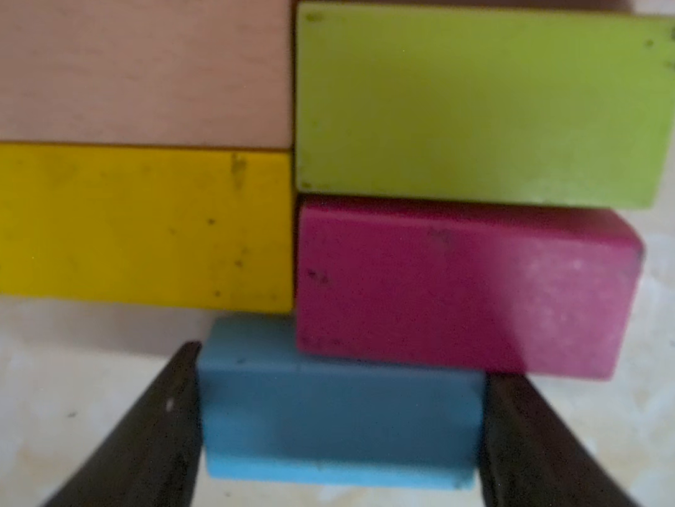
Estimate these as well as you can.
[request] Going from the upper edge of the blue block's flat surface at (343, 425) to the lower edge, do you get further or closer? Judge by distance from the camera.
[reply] further
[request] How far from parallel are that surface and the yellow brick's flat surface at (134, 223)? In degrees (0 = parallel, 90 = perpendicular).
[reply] 2 deg
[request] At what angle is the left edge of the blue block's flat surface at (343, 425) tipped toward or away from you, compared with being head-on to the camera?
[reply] 3 deg away
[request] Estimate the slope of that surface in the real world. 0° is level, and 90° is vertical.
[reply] 3 deg
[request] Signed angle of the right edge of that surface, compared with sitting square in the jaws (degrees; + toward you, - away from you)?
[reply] 3
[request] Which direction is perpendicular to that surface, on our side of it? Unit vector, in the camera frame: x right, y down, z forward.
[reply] x=-0.05, y=0.48, z=-0.87
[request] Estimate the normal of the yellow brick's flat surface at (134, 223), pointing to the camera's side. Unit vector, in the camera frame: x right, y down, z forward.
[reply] x=-0.06, y=0.52, z=-0.85
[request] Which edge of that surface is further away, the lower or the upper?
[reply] lower
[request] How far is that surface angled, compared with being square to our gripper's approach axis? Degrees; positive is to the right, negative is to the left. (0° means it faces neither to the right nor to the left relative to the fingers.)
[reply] -3
